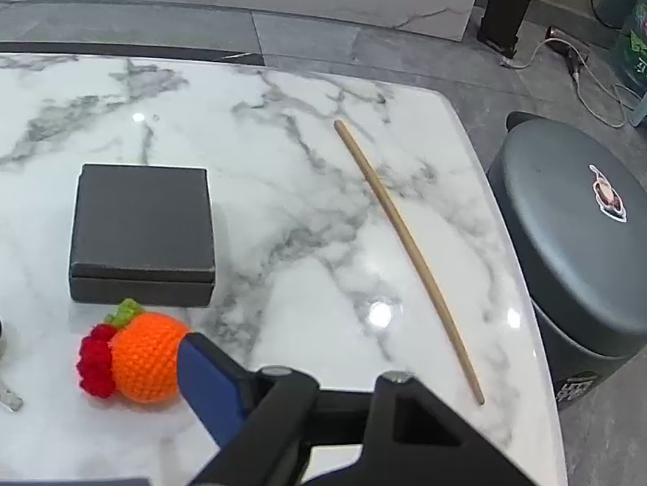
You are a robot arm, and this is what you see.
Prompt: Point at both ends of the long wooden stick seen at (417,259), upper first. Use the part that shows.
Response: (336,120) and (482,404)

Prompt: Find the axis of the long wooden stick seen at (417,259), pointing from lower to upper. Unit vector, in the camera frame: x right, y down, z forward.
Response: [-0.39, -0.79, 0.48]

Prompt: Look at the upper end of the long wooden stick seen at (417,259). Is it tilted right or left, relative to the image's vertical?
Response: left

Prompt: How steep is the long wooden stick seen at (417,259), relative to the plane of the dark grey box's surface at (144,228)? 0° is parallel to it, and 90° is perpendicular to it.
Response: 1°

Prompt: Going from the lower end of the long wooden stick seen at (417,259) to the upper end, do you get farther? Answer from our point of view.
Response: yes

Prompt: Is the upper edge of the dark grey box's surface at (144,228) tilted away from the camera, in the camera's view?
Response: yes

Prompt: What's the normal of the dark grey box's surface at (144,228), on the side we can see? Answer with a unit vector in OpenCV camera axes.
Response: [0.31, -0.59, -0.74]

